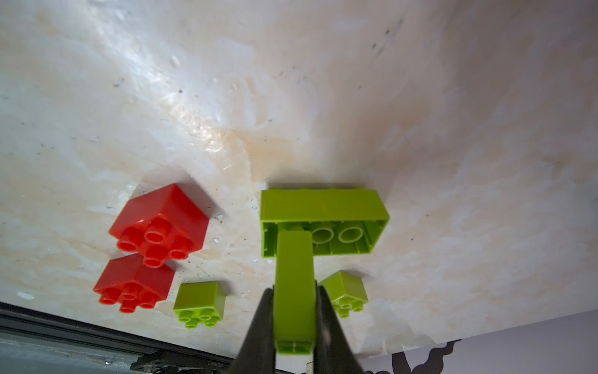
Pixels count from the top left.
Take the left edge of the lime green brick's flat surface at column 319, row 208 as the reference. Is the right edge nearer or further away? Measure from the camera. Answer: Further away.
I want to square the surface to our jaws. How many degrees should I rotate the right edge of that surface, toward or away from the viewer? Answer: Turn it toward the viewer by 3°.
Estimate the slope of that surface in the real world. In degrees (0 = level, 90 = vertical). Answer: 89°.
